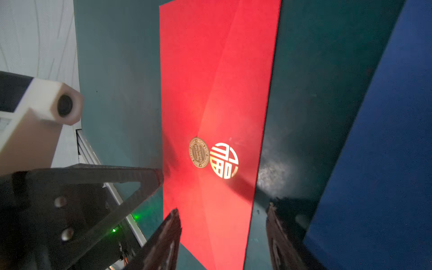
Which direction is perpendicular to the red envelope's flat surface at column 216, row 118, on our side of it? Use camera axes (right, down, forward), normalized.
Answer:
(-0.62, 0.17, -0.77)
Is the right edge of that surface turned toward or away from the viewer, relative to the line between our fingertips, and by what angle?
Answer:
37° toward
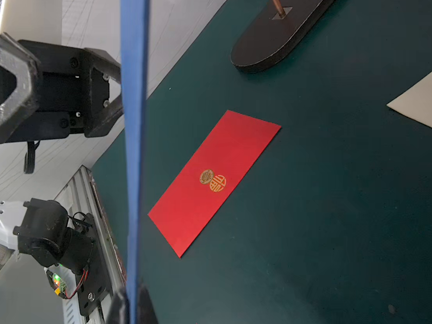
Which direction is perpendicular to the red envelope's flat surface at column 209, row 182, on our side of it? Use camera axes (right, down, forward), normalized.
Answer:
(-0.51, -0.52, -0.69)
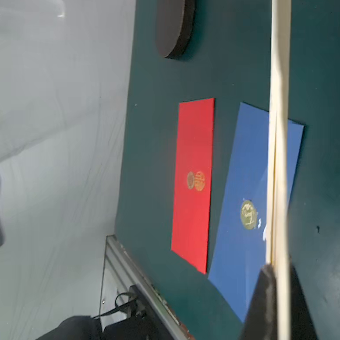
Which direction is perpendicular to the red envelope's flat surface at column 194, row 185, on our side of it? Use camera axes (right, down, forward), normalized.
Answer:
(-0.91, 0.00, -0.41)
